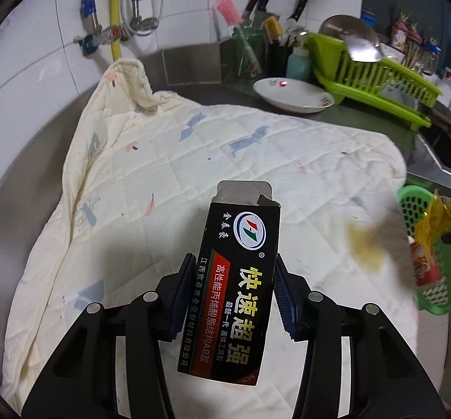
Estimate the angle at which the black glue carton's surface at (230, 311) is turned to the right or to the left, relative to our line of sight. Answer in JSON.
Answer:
{"direction": "left", "degrees": 4}
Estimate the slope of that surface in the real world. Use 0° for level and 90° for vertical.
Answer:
3°
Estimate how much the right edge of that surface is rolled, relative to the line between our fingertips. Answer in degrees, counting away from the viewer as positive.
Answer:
-4
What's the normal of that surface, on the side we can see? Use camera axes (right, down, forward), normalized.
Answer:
(-0.09, -0.58, -0.81)
